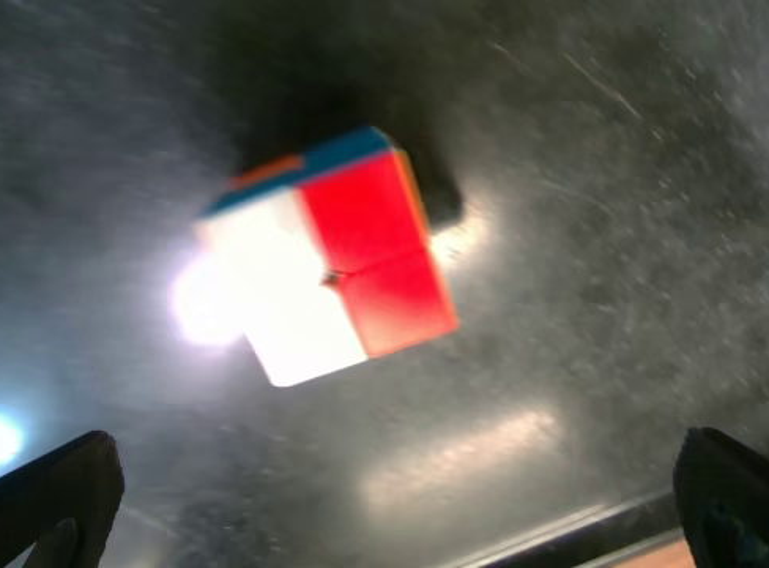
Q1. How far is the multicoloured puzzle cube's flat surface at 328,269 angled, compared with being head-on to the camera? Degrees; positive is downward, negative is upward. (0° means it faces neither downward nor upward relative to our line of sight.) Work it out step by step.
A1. Normal (right, down, forward): (0.06, 0.36, -0.93)
Result: 20

